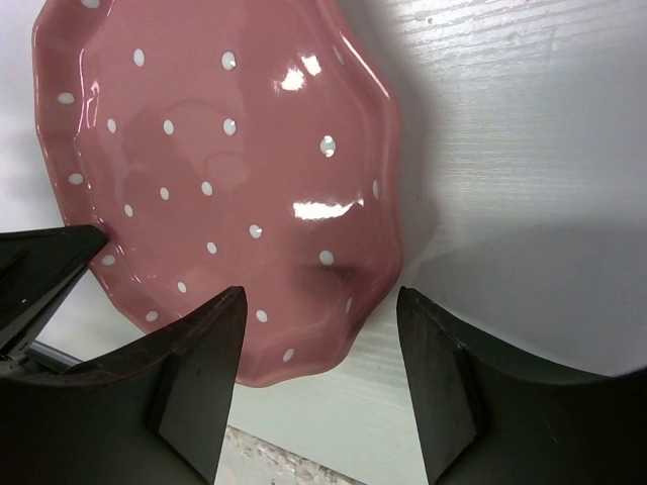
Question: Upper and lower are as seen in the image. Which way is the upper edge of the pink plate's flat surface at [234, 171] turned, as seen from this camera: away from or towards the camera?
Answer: Towards.

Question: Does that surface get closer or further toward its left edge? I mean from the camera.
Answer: Further.

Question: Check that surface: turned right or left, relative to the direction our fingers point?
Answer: Left.

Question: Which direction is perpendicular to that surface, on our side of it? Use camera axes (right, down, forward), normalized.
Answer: x=-0.48, y=0.32, z=-0.82

